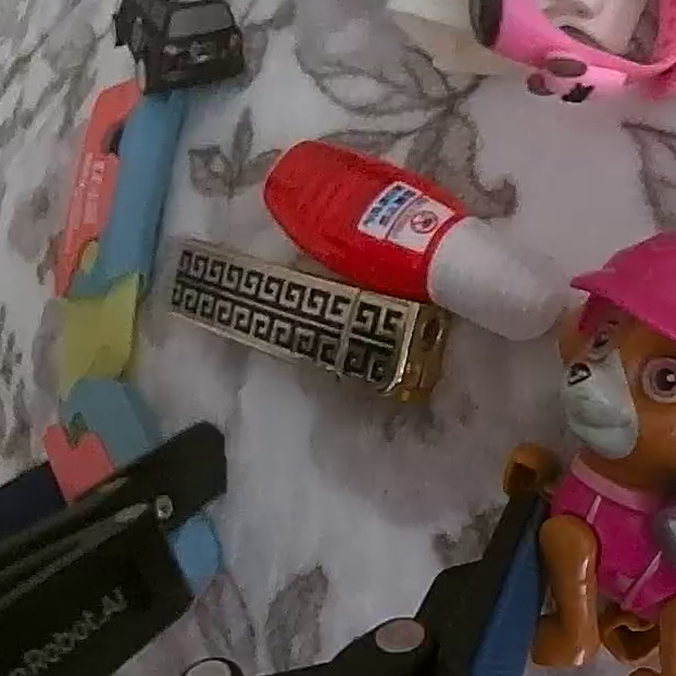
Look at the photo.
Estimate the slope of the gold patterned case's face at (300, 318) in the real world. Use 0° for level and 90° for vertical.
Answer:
1°.
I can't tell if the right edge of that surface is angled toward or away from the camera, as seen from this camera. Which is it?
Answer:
Toward the camera.
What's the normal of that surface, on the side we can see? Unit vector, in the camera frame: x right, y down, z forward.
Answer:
x=-0.60, y=-0.13, z=-0.79
